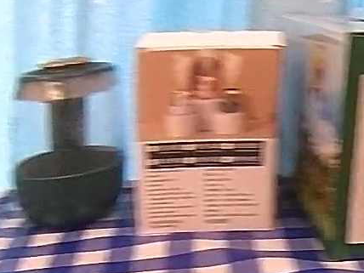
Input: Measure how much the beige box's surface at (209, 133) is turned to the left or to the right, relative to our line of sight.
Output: 4 deg to the left
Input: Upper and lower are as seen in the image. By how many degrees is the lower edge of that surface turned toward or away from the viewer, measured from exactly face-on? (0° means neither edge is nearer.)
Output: 12 deg away from the viewer
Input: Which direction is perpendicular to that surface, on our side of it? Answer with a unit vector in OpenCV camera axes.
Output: [-0.10, 0.21, -0.97]
